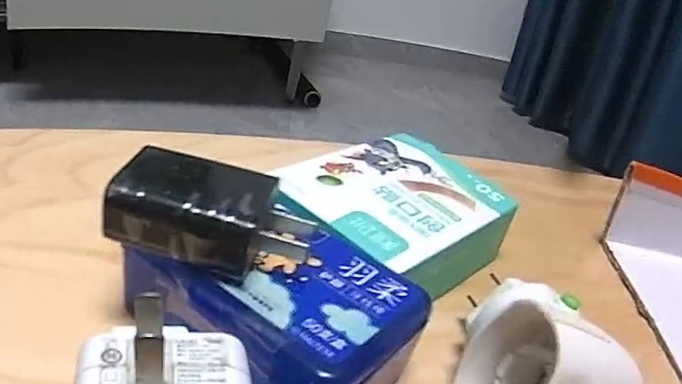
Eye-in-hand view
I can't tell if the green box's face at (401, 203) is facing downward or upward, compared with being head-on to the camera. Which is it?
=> Up.
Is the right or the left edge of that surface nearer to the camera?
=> Left.
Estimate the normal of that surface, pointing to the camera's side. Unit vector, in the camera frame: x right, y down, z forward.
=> (0.25, -0.84, -0.49)
